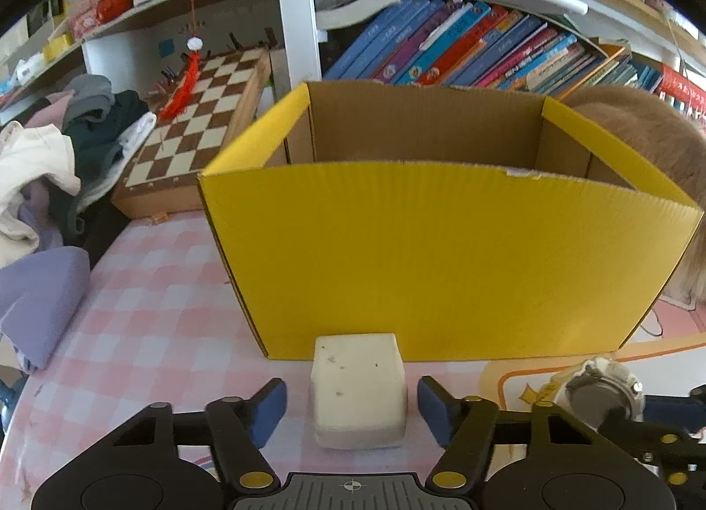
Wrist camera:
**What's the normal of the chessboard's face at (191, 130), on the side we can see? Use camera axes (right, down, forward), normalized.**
[-0.07, -0.43, -0.90]

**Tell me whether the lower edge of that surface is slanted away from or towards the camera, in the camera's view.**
towards the camera

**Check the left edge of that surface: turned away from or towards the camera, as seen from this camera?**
away from the camera

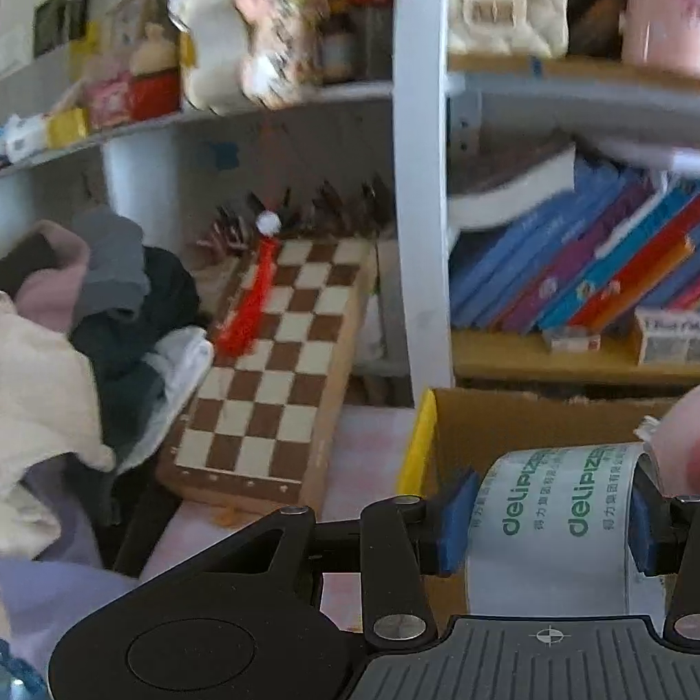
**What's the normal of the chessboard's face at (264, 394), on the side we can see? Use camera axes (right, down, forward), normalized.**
[-0.25, -0.57, -0.78]

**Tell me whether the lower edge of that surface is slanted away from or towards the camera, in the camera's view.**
towards the camera

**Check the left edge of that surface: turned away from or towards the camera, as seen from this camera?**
away from the camera

